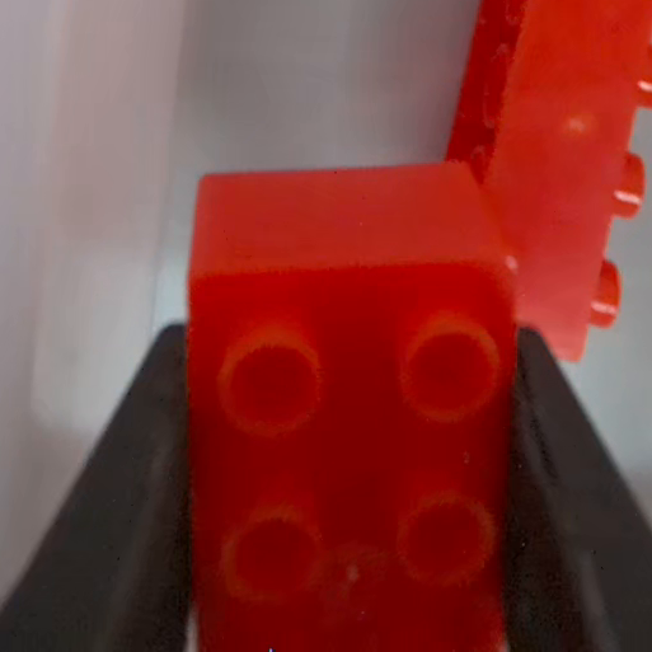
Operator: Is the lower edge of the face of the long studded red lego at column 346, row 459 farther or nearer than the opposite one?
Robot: farther
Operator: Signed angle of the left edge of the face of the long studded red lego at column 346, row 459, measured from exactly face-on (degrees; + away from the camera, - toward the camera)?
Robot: -2
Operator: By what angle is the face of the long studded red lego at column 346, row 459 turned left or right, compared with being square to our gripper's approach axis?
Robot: 1° right
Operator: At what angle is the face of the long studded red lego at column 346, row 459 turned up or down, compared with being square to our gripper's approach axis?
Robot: 28° up
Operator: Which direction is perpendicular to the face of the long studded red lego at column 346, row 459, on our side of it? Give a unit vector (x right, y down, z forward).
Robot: x=0.01, y=0.41, z=-0.91
